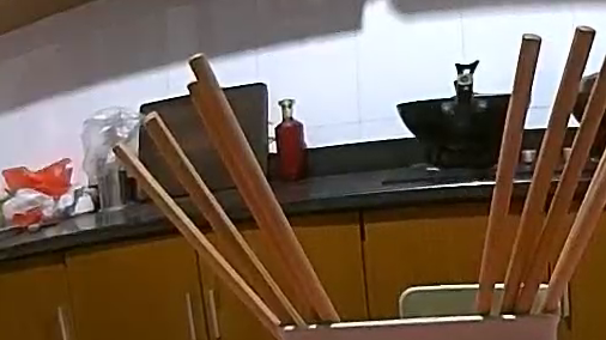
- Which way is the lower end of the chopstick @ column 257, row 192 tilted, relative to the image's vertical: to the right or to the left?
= Right
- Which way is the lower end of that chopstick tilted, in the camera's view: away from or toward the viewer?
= Away
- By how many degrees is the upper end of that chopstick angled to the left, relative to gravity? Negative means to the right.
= 23
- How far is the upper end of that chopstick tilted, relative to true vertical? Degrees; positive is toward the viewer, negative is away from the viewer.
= 12
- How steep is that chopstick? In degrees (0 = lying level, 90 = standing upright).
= 65°
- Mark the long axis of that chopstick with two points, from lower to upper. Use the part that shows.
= column 330, row 324 and column 189, row 58
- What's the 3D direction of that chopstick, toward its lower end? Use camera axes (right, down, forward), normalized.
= x=0.45, y=0.86, z=0.24
